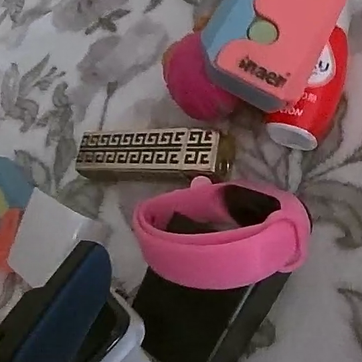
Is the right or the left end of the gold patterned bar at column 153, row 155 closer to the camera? The right end.
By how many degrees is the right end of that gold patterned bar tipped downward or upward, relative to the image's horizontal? 2° upward.
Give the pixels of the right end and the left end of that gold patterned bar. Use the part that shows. column 233, row 152 and column 74, row 157
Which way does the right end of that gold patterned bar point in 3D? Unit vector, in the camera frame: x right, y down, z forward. (0.85, 0.00, -0.53)
